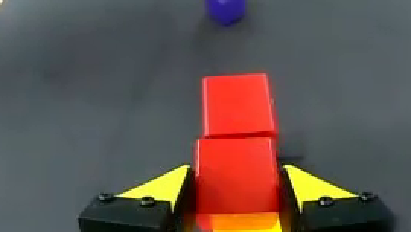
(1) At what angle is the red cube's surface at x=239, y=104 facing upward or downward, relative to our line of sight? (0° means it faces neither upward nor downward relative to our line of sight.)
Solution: Up by 34 deg.
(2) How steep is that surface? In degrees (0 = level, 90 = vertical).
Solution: 2 deg.
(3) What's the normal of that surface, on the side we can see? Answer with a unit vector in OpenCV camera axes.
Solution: (-0.10, -0.52, -0.85)
